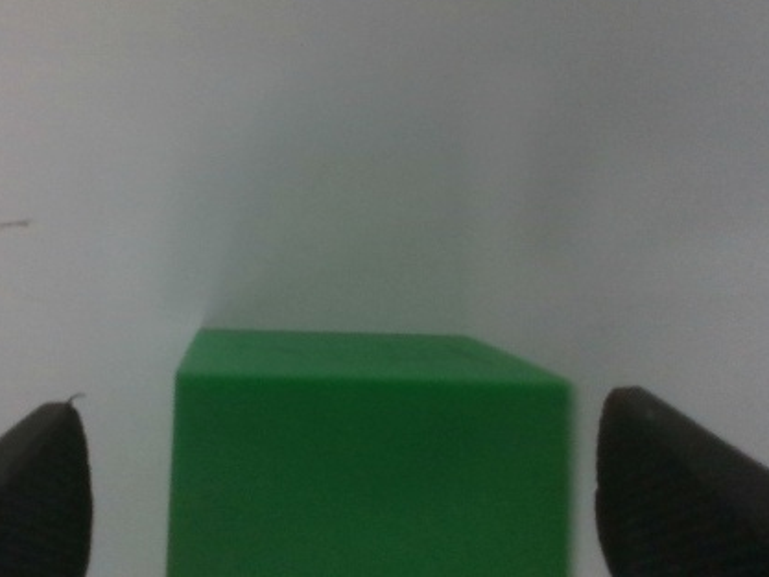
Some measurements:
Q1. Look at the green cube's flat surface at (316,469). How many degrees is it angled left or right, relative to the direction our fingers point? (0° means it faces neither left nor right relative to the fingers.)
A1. 6 deg right

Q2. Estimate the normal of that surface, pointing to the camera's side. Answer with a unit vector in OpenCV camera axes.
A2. (0.16, 0.02, -0.99)

